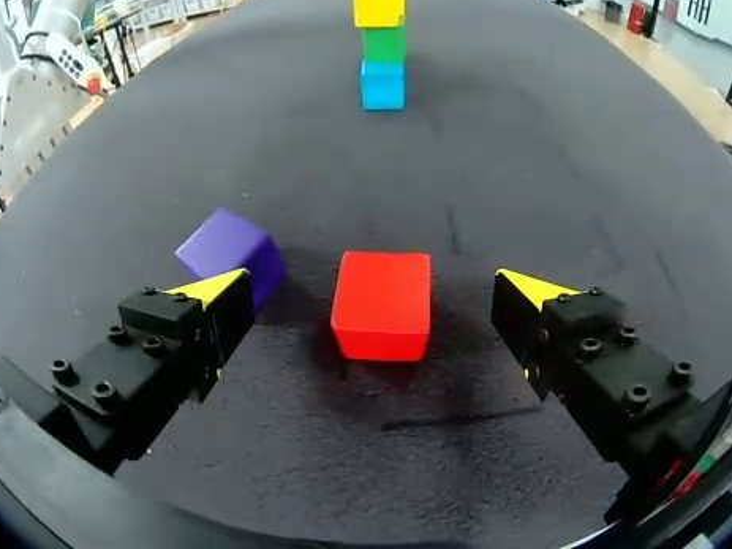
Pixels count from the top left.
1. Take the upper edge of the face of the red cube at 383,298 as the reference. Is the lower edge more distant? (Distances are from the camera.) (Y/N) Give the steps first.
Normal (right, down, forward): x=-0.06, y=-0.50, z=-0.87
Result: N
